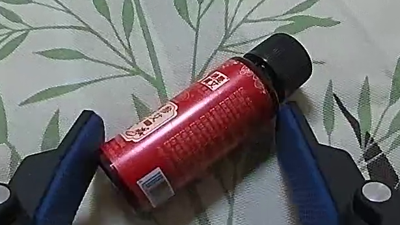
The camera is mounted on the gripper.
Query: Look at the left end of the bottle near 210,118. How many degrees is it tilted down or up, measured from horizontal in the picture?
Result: Down by 36°.
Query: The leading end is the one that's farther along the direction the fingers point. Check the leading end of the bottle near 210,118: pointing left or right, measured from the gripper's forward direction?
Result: Right.
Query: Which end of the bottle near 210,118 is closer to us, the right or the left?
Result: The left end.
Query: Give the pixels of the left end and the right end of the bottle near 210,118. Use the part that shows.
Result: 114,185 and 303,46
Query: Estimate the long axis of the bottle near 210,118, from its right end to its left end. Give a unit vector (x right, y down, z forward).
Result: (-0.77, 0.56, -0.30)
